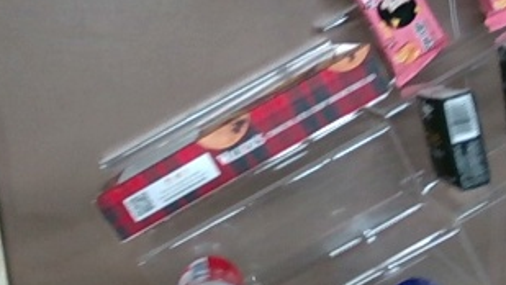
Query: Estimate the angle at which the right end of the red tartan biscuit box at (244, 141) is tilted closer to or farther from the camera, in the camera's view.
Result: 0 degrees.
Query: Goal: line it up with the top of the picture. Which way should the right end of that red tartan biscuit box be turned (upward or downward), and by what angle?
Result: Turn it down by 30 degrees.
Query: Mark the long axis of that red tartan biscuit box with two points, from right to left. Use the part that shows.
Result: (381, 61) and (107, 221)
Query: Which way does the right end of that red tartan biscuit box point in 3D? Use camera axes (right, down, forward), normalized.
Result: (0.86, -0.50, 0.02)
